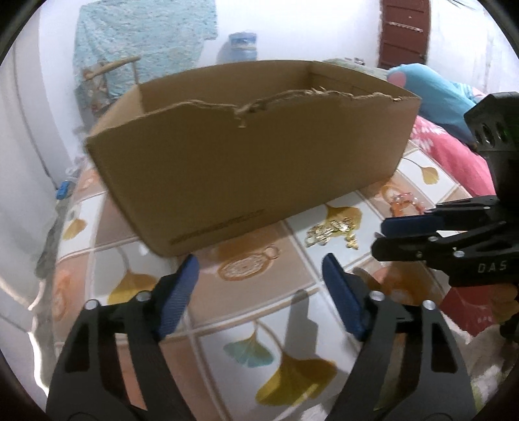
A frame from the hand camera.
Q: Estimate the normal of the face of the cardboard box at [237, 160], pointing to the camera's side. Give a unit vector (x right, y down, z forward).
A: x=0.41, y=0.70, z=-0.59
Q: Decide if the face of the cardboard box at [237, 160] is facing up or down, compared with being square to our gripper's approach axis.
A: Down
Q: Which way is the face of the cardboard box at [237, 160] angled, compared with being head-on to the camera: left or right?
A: Right
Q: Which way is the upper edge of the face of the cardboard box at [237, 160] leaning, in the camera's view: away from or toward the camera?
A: Toward
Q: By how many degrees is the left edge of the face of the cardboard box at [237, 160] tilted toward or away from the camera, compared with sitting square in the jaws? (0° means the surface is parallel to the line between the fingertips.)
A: 24 degrees toward
